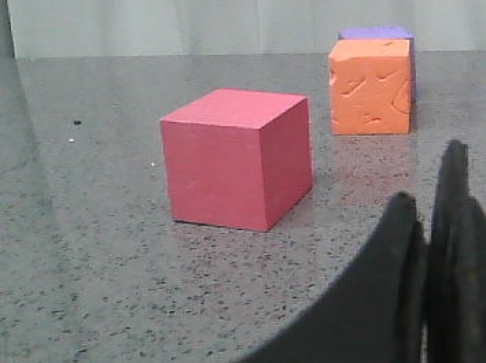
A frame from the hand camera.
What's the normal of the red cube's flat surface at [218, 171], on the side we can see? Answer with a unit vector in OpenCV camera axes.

(-0.49, 0.39, -0.78)

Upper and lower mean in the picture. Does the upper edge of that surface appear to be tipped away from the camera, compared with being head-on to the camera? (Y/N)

N

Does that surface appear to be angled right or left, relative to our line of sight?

Left.

